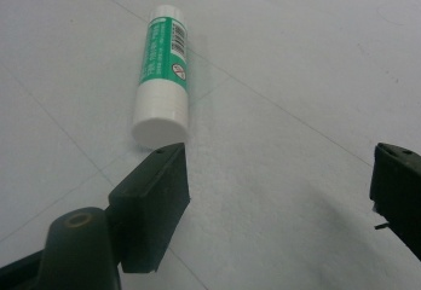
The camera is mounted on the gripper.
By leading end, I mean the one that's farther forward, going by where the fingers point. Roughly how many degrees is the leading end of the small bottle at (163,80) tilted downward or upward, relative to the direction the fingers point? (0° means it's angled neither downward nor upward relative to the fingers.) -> 40 degrees up
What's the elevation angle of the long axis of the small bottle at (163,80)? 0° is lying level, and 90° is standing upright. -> 1 degree
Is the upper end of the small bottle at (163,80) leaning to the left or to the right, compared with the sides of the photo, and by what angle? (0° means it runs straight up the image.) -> 5 degrees right
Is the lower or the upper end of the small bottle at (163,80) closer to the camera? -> lower
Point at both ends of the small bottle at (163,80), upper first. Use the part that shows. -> (169,5) and (157,148)
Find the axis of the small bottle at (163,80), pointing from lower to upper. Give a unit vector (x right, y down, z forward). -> (-0.04, -0.84, 0.54)
